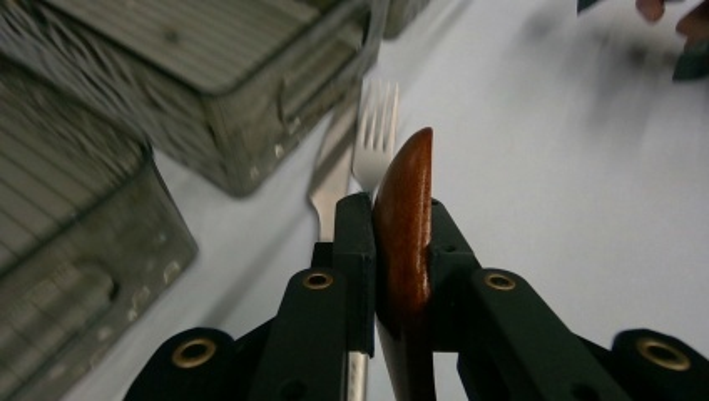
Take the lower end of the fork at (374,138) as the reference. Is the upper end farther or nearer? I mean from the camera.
Farther.
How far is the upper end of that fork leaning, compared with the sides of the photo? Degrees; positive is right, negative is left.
13
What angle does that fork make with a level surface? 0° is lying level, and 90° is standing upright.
1°.
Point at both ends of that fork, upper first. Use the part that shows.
(387,82) and (363,191)
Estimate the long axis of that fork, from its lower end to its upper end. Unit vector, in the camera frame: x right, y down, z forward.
x=0.19, y=-0.83, z=0.52
